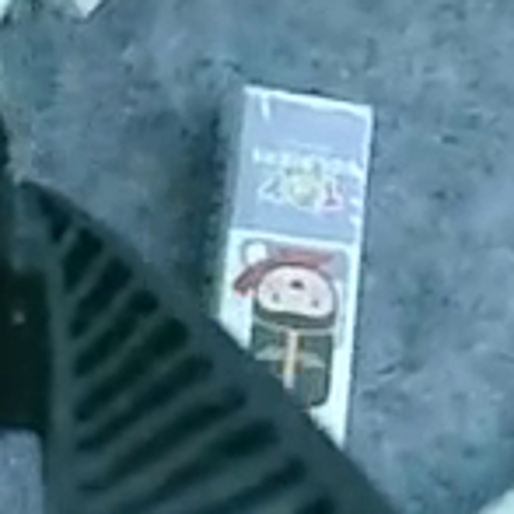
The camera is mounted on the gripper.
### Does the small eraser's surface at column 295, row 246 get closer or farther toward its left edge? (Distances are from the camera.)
Closer

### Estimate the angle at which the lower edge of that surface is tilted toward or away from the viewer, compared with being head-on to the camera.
Toward the viewer by 1 deg

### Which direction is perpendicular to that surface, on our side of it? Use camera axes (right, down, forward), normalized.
(0.23, -0.01, -0.97)

